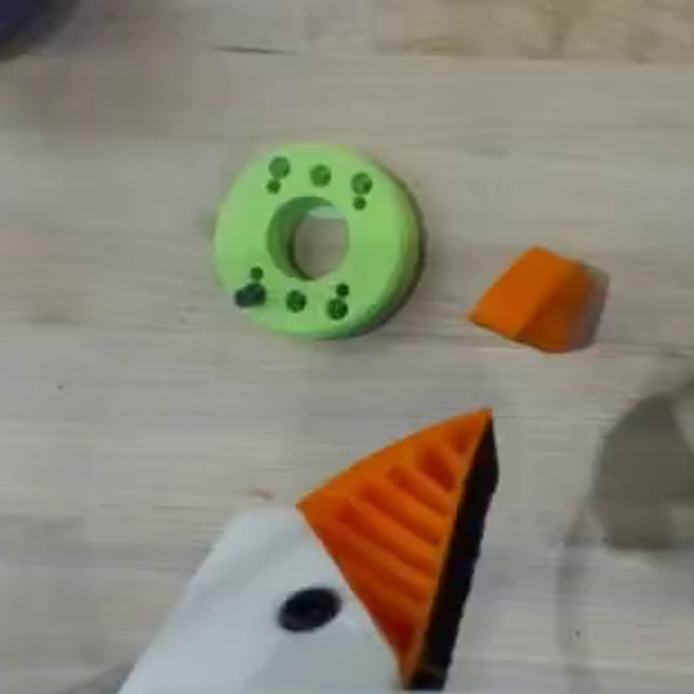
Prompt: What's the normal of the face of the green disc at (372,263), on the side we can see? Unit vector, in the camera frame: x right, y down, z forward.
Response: (-0.41, -0.06, -0.91)

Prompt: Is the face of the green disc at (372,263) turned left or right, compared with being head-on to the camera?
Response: Left.

